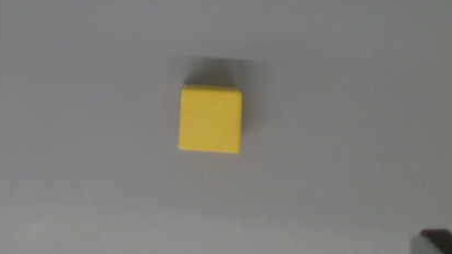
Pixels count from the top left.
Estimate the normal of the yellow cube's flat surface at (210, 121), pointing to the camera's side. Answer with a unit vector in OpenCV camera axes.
x=0.07, y=0.13, z=-0.99

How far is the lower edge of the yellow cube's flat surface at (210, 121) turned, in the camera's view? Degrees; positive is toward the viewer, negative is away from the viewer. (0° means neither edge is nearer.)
-7

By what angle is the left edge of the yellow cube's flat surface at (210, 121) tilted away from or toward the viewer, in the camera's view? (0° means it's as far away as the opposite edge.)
Toward the viewer by 3 deg

